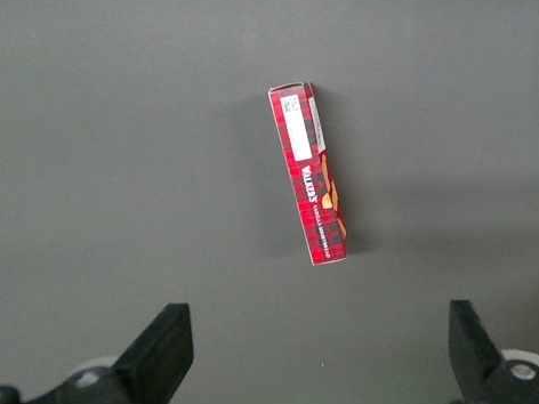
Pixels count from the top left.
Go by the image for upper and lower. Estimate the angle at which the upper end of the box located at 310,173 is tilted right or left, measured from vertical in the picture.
Left by 14°
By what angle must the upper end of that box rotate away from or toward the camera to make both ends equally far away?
Turn it away from the camera by 7°
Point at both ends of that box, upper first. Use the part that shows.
288,84 and 332,262
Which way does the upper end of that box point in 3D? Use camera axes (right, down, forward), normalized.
[-0.25, -0.96, -0.15]
